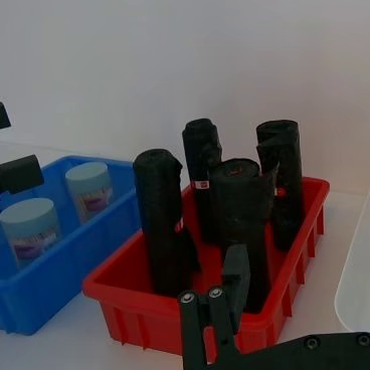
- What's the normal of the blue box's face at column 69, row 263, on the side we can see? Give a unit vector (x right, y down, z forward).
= (0.85, 0.20, -0.48)
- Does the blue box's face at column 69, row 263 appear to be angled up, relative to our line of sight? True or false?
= False
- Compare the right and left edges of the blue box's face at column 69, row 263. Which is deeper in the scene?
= Right
